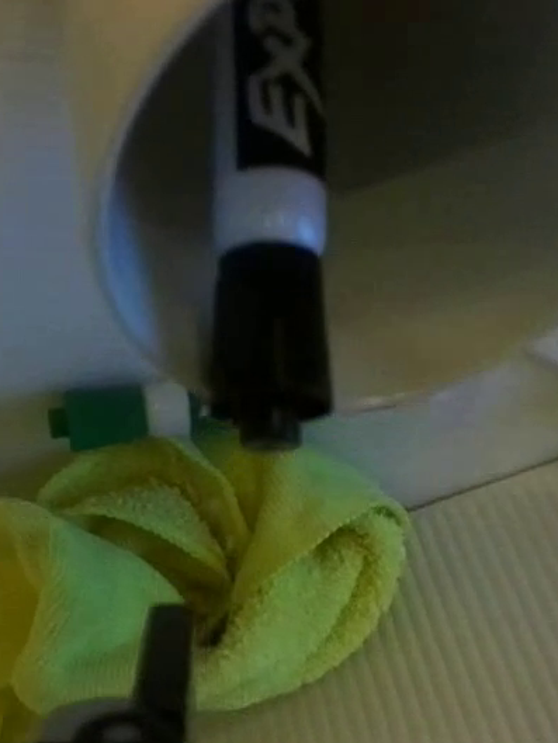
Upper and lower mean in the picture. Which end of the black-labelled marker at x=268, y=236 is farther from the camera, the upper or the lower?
Upper.

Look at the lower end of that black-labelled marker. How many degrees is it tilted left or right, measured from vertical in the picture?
Left by 1°.

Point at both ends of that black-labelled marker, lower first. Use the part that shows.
x=266, y=448 and x=270, y=0

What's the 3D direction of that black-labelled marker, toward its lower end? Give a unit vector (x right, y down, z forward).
(0.00, 0.95, -0.31)

